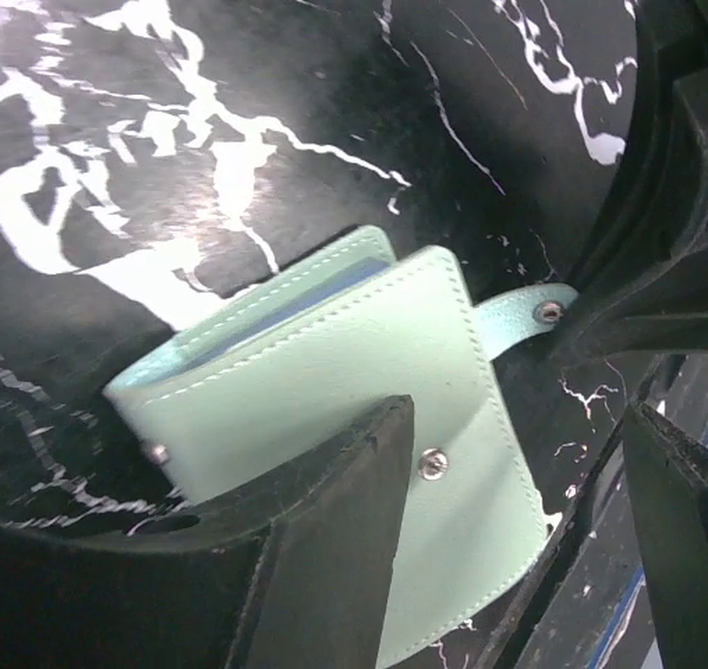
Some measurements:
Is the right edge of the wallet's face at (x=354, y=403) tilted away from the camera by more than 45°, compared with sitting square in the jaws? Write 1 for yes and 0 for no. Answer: 0
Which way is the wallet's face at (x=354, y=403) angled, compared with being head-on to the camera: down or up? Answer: Down
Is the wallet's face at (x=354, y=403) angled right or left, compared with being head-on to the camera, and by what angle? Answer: 22° right
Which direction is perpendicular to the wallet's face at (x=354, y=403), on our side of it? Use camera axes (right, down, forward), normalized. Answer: (0.36, 0.15, -0.92)
